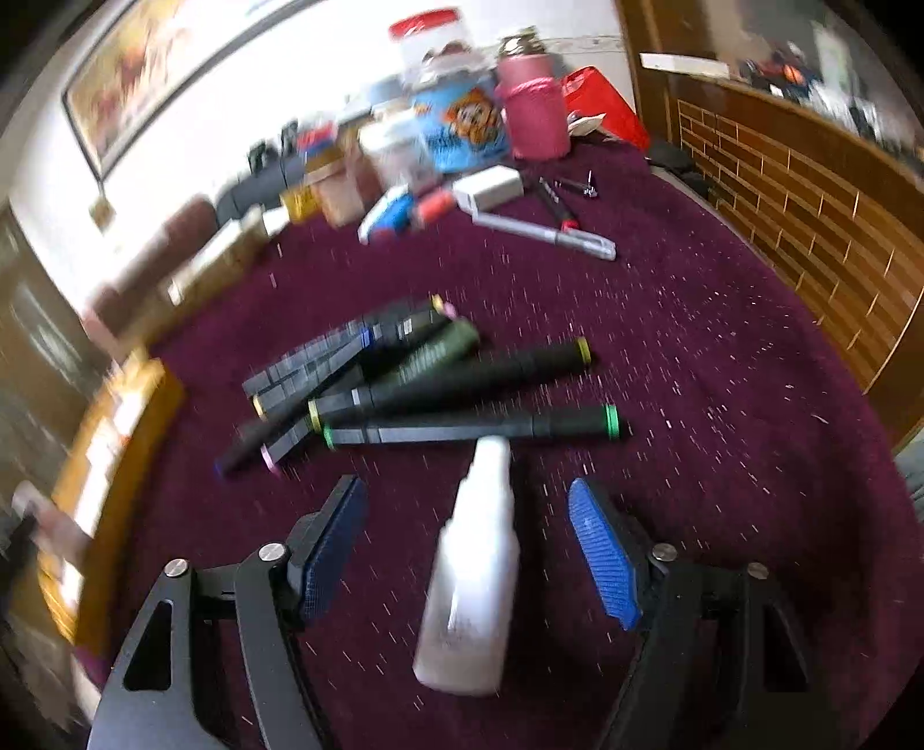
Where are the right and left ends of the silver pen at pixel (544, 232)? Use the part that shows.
(617, 251) and (470, 218)
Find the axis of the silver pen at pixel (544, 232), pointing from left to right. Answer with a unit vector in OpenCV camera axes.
[0.65, 0.41, -0.64]
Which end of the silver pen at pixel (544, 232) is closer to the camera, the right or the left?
Right
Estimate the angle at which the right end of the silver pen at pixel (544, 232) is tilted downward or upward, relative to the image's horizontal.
Down by 13°
